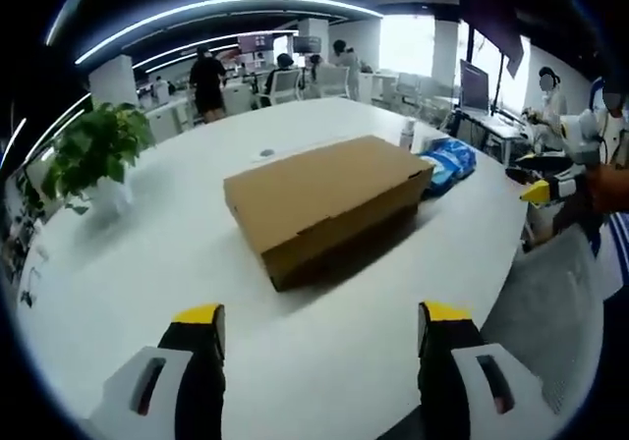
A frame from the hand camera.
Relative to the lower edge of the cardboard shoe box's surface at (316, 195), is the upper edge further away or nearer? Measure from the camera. further away
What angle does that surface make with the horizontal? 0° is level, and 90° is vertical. 2°
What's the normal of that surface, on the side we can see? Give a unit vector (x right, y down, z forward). [-0.03, -0.70, -0.71]
